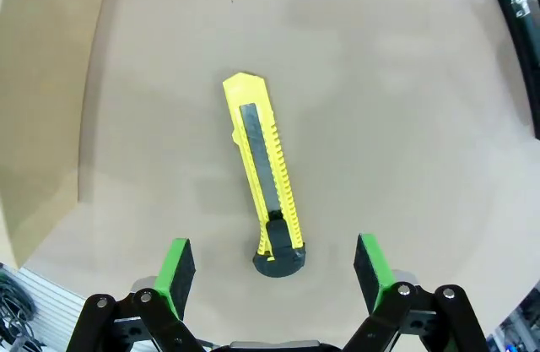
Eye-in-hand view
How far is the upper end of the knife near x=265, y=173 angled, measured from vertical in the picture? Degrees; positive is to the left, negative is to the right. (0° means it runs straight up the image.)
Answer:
12
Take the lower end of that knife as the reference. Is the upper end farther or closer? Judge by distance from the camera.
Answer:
Closer.
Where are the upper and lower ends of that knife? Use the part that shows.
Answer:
x=244, y=71 and x=288, y=276
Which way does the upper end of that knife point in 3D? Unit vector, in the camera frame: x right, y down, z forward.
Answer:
(-0.19, -0.89, -0.42)
